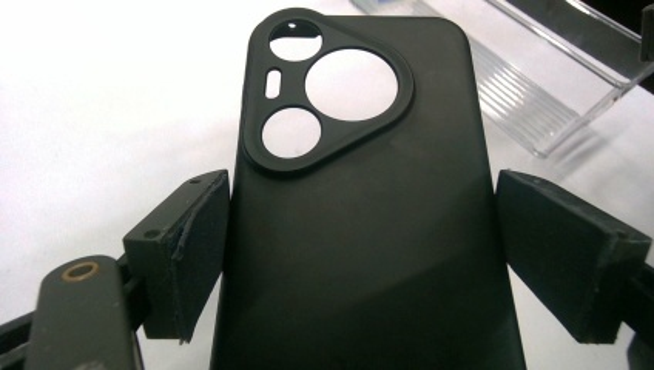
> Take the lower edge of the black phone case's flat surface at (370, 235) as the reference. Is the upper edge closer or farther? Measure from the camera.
farther
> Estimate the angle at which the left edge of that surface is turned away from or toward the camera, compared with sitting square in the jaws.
2 deg away from the camera
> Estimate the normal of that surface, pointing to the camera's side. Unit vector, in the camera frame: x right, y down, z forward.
[-0.03, -0.29, -0.96]
